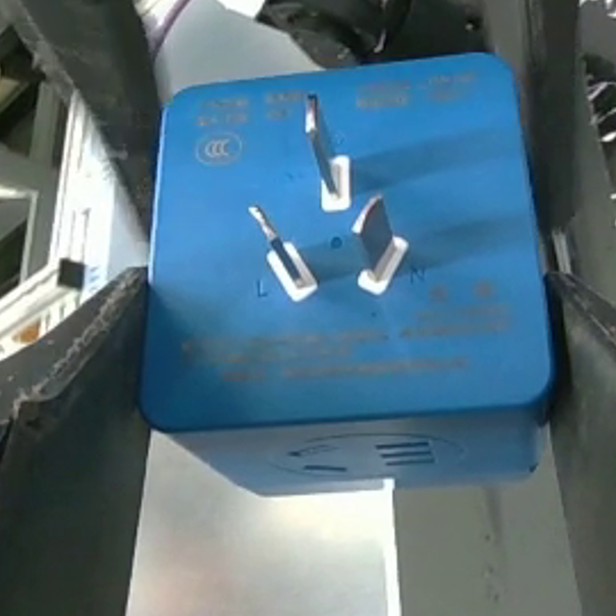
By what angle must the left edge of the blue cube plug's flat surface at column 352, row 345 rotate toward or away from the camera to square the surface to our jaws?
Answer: turn it 7° toward the camera
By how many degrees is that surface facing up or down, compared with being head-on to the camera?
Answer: 19° up
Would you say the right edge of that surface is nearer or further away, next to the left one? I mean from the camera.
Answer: nearer
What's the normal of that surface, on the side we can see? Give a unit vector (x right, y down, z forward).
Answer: (-0.18, -0.36, -0.92)
